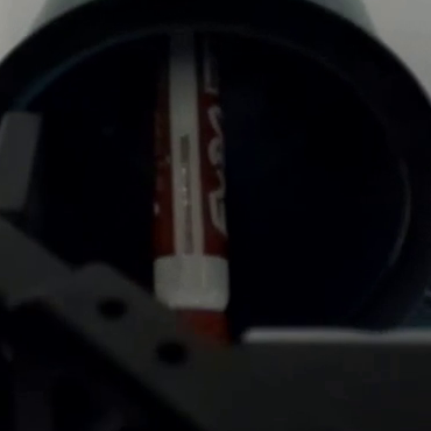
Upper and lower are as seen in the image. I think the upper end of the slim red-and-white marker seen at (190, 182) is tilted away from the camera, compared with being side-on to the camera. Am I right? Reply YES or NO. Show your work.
Ends: upper (189, 32); lower (192, 341)
Axis, lower to upper (right, down, forward): [-0.01, -0.94, 0.35]
Result: YES
